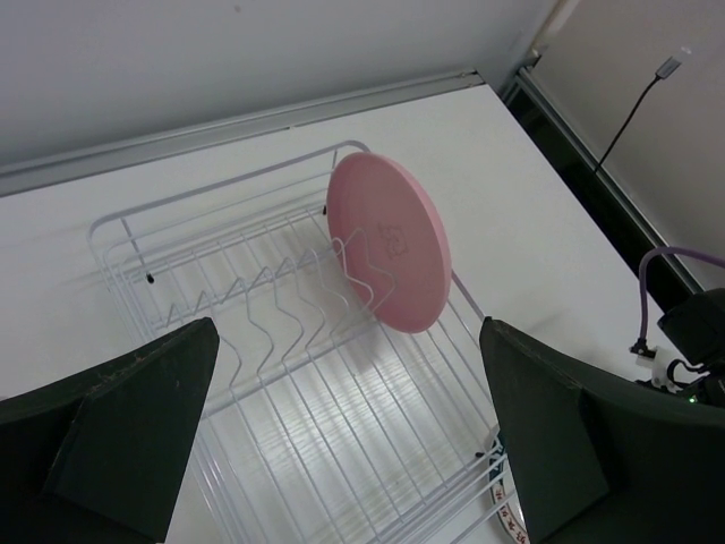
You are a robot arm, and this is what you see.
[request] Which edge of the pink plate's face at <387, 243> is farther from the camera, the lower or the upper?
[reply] the lower edge
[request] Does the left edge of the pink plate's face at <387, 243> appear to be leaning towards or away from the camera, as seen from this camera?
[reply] away from the camera
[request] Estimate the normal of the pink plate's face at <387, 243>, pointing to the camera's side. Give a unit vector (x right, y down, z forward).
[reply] (-0.81, 0.35, -0.47)
